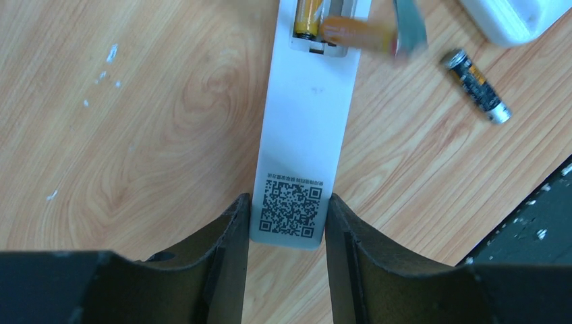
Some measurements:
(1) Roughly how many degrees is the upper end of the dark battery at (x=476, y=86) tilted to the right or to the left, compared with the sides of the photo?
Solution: left by 39 degrees
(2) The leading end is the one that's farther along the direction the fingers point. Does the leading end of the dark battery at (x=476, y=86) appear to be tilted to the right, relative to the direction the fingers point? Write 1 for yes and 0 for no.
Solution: 0
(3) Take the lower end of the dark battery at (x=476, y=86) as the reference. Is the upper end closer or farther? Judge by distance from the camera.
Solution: closer
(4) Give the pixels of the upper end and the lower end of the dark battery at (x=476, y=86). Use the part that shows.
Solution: (x=449, y=52) and (x=505, y=121)
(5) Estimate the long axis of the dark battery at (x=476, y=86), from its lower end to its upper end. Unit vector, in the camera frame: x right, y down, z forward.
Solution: x=-0.72, y=-0.66, z=-0.19
